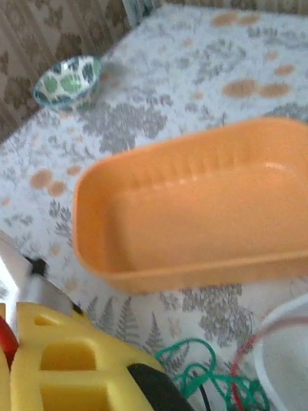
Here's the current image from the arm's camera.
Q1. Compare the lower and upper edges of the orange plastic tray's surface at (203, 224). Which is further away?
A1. Upper

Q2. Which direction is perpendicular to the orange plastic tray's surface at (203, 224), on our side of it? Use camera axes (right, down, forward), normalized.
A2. x=-0.22, y=-0.56, z=-0.80

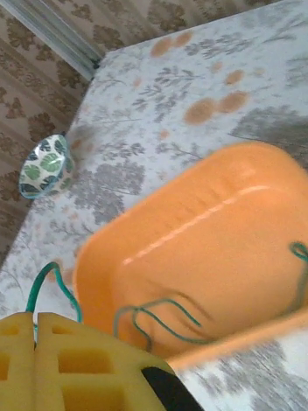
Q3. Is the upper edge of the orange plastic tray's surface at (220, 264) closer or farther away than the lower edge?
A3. Farther away

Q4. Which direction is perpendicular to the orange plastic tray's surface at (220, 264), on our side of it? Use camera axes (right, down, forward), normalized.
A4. x=-0.54, y=-0.38, z=-0.75

